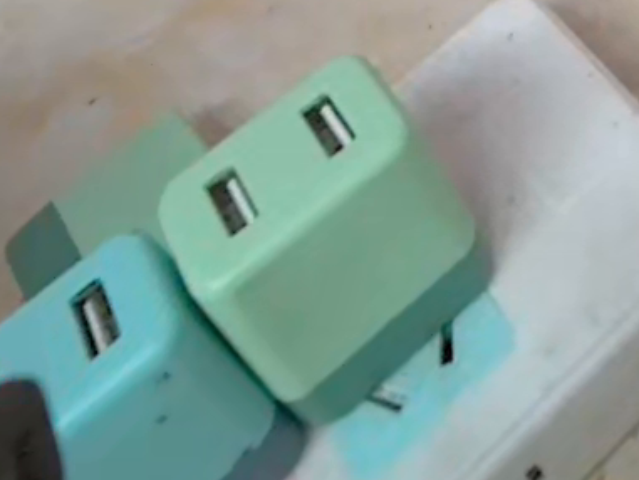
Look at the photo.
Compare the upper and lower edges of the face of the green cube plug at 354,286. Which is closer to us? upper
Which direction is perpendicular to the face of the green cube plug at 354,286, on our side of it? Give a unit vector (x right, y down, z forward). (0.36, 0.66, -0.66)
